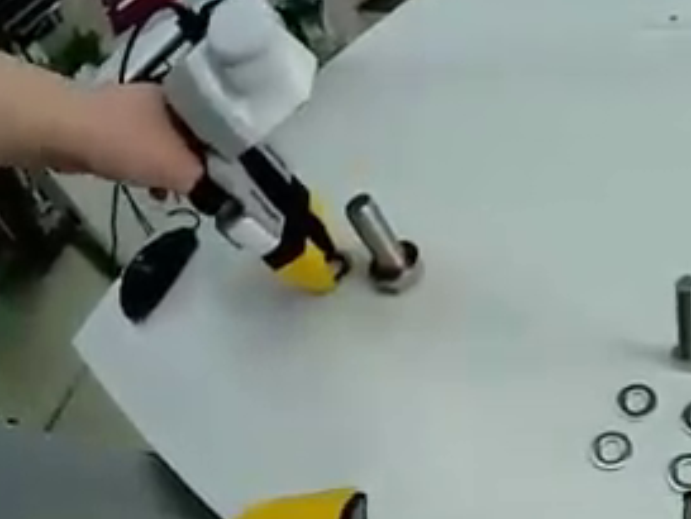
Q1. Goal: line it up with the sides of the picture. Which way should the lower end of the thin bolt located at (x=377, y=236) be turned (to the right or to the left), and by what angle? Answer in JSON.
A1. {"turn": "left", "degrees": 33}

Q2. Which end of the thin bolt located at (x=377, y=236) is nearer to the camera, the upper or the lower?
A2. The upper end

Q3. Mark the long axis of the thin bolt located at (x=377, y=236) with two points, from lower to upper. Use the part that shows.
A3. (x=401, y=273) and (x=354, y=199)

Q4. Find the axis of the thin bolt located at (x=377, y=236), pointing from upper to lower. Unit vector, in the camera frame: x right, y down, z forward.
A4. [0.50, 0.69, 0.53]

